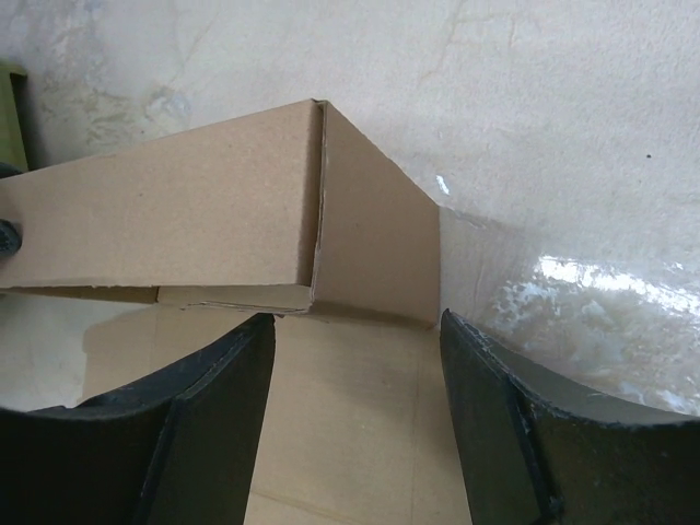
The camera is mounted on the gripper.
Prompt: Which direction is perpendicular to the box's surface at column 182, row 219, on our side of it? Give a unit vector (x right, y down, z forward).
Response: (-0.51, -0.15, -0.84)

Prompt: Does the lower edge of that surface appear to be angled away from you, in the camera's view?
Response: no

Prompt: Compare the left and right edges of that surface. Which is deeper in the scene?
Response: the left edge

